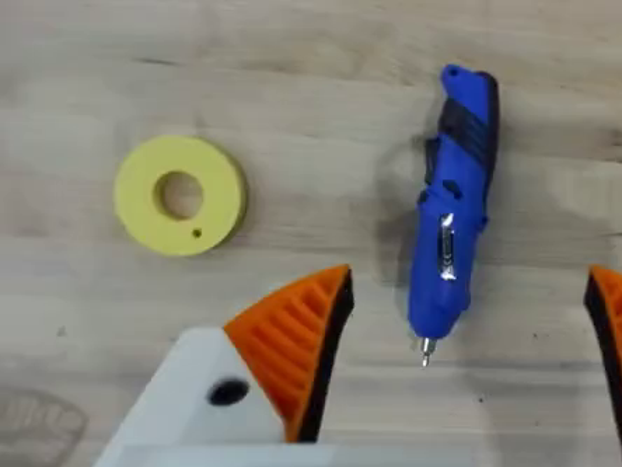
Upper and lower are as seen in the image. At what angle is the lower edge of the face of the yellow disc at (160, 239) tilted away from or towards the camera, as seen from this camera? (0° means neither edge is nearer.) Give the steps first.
Normal (right, down, forward): [-0.18, 0.09, -0.98]
Result: Away by 7 degrees.
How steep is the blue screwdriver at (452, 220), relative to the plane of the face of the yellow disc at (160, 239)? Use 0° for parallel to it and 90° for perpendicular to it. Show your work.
Ends: upper (478, 69); lower (426, 366)
Axis, lower to upper (right, down, forward): [0.15, -0.98, -0.09]
Other normal: [-0.18, 0.09, -0.98]
Result: 2 degrees.
